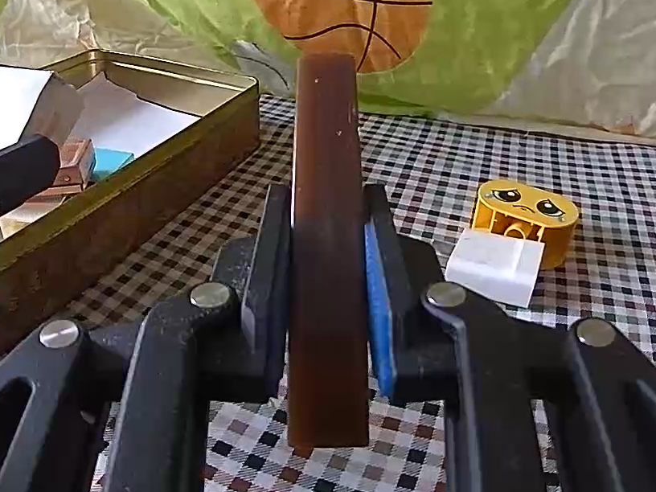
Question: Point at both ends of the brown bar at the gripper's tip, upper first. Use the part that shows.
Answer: <321, 54> and <331, 449>

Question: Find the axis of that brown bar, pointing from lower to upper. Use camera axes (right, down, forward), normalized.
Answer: (-0.03, -0.94, 0.33)

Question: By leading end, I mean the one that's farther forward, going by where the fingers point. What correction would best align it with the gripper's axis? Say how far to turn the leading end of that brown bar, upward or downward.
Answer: Turn it 35 degrees downward.

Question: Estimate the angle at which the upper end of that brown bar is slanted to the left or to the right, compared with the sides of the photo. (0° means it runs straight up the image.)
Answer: 2 degrees to the left.

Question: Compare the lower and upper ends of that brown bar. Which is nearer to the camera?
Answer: The lower end.

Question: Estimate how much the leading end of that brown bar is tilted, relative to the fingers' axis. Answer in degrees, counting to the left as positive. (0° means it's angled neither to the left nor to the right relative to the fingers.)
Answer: 1

